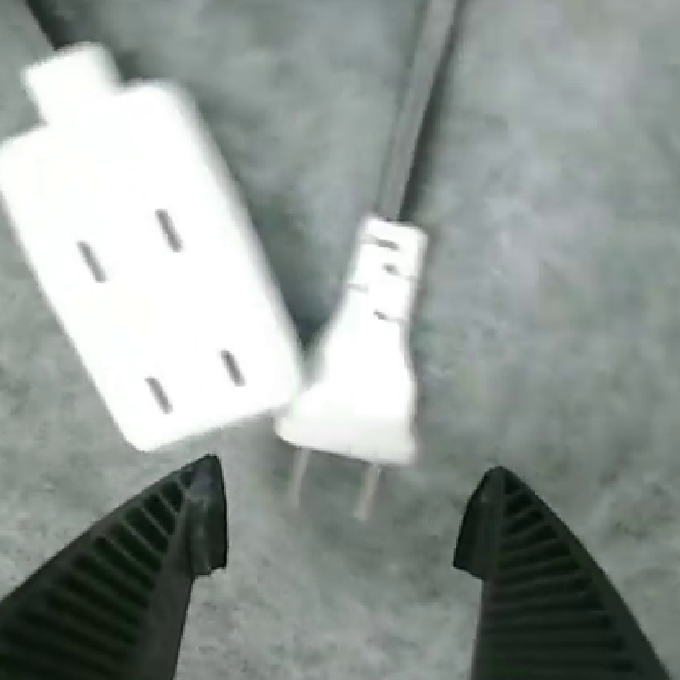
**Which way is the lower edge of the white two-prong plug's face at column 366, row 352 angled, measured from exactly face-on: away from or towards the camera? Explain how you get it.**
Normal (right, down, forward): (0.16, 0.22, -0.96)
Result: Away

